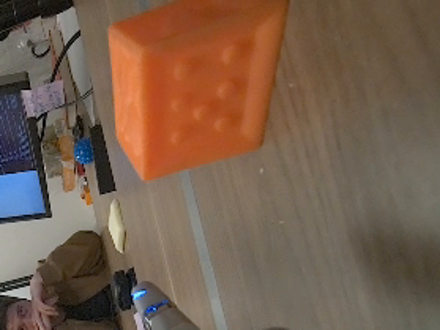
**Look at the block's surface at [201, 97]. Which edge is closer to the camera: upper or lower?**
upper

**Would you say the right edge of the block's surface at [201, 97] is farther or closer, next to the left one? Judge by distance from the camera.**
farther

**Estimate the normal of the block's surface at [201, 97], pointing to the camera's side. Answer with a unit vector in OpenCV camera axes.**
(0.45, 0.39, -0.80)

